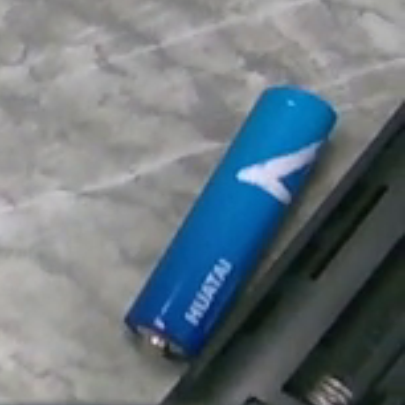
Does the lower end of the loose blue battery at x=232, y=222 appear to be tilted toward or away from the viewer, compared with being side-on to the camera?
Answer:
Toward the viewer
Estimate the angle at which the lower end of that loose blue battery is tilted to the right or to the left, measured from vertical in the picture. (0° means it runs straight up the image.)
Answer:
To the left by 31°
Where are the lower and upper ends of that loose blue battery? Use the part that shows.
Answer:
x=157, y=347 and x=309, y=91
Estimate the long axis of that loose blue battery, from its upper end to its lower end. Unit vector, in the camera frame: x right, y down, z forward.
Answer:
[-0.44, 0.82, -0.37]
